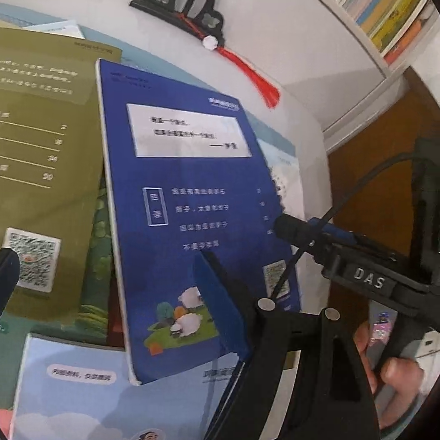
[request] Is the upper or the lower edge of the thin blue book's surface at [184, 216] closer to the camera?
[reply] lower
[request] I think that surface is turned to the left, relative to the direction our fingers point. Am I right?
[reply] nope
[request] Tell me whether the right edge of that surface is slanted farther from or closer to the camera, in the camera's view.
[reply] farther
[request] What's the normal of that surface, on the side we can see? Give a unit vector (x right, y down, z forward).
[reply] x=0.63, y=-0.30, z=-0.72
